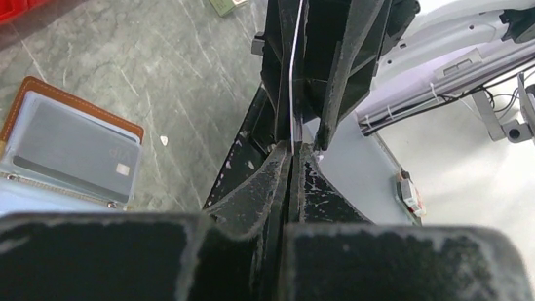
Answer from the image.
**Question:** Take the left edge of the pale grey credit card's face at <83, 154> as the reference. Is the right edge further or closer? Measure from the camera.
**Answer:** further

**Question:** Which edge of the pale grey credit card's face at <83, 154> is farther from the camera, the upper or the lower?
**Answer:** the upper edge

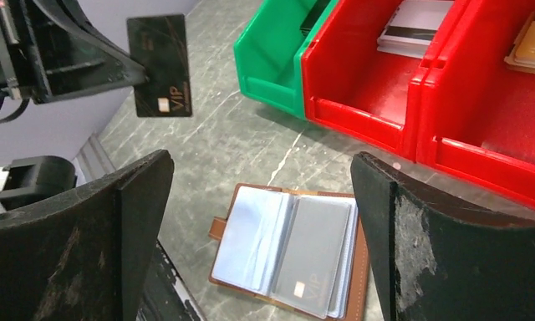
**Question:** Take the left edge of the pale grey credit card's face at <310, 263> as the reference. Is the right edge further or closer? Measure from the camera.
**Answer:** closer

